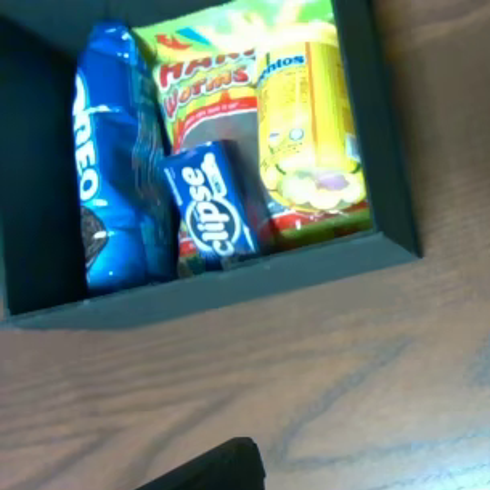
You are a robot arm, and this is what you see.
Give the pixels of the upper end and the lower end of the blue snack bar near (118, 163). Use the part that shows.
(108, 20) and (126, 293)
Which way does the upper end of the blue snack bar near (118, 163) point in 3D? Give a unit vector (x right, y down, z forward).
x=-0.08, y=-0.95, z=0.30
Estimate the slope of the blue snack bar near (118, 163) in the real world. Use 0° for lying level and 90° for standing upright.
2 deg.
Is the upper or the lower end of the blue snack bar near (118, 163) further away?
Upper.
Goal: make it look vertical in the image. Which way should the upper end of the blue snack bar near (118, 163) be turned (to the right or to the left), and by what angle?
Turn it right by 4 deg.
